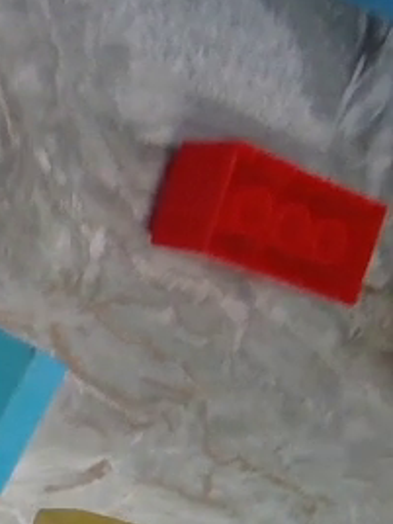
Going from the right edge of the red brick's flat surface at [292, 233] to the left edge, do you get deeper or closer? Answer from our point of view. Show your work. Normal (right, down, forward): [0.71, 0.11, -0.69]
Result: Closer.
